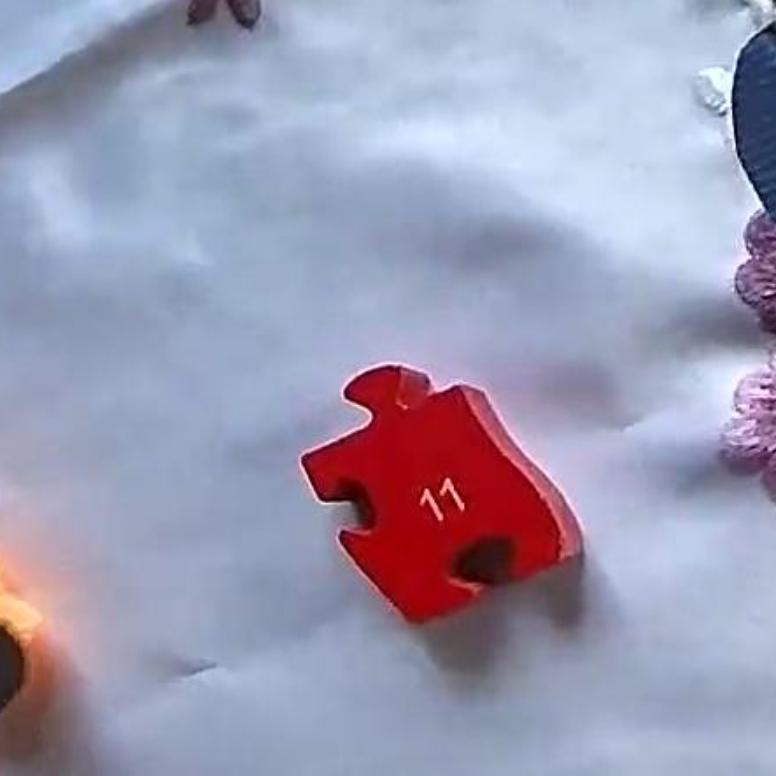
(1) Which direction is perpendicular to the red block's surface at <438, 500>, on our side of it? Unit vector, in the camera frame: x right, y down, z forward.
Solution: [-0.33, -0.10, -0.94]
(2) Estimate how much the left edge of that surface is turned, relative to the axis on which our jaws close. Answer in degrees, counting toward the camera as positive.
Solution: -22
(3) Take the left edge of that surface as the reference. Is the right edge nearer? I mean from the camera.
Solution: yes
